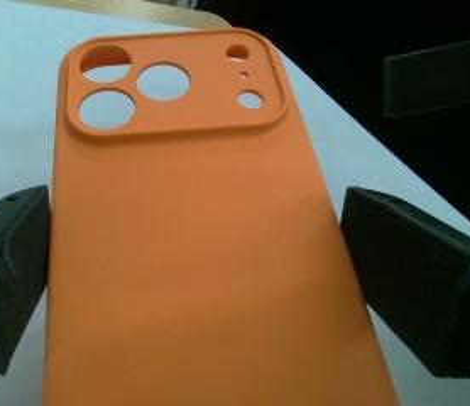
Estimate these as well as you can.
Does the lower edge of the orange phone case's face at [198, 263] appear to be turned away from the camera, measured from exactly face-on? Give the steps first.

Normal (right, down, forward): (0.19, -0.43, -0.89)
Result: nope

